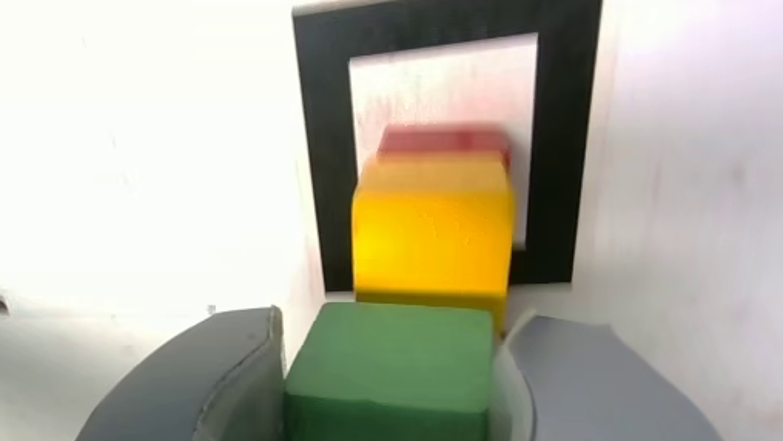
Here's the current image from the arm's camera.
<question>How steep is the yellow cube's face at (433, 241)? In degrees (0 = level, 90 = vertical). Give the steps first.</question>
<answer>Normal (right, down, forward): x=-0.08, y=0.26, z=-0.96
Up: x=-0.06, y=0.32, z=-0.95
Result: 4°</answer>
